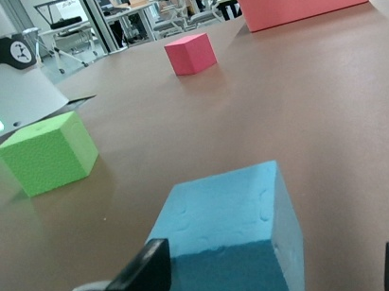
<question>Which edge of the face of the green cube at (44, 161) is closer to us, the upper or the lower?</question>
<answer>the upper edge</answer>
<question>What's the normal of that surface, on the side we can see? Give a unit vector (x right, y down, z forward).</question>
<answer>x=0.08, y=0.43, z=-0.90</answer>
